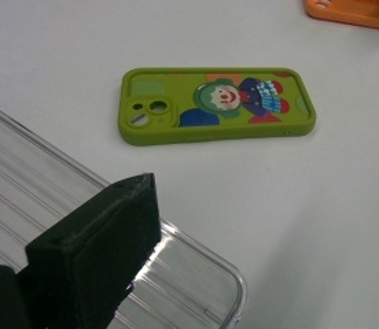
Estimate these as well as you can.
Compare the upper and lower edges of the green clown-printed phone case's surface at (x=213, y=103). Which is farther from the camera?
Upper.
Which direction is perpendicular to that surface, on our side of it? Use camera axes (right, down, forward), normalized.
[-0.06, -0.61, -0.79]
